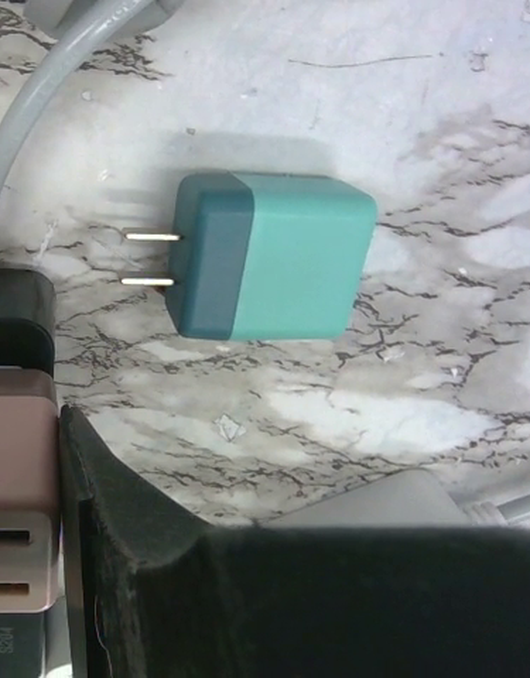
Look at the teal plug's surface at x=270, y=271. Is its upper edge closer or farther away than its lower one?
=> Closer
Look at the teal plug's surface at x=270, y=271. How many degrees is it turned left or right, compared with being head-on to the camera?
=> 21° right
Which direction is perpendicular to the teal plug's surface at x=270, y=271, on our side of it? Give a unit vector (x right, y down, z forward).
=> [0.32, 0.46, -0.83]
